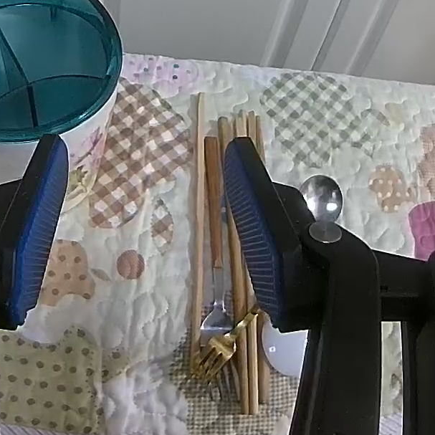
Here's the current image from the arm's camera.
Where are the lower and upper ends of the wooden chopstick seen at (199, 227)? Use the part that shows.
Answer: (195, 360) and (199, 92)
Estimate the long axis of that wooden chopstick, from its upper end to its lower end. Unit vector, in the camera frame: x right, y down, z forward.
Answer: x=0.02, y=0.91, z=-0.42
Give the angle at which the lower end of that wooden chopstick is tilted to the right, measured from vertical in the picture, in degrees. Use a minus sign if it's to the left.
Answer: -1
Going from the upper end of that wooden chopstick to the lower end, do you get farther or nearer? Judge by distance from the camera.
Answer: nearer
